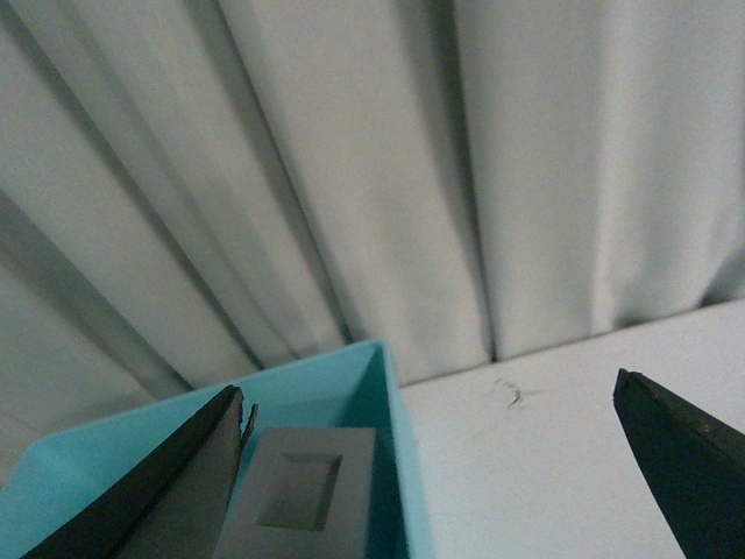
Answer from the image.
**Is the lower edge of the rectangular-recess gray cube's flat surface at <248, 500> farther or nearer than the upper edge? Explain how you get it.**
Normal (right, down, forward): (-0.31, -0.76, -0.57)
Result: Nearer

